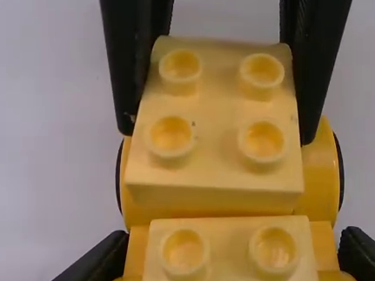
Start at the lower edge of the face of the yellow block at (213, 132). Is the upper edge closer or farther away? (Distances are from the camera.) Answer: Farther away.
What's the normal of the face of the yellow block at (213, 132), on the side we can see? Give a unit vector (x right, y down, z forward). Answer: (-0.05, -0.46, -0.89)
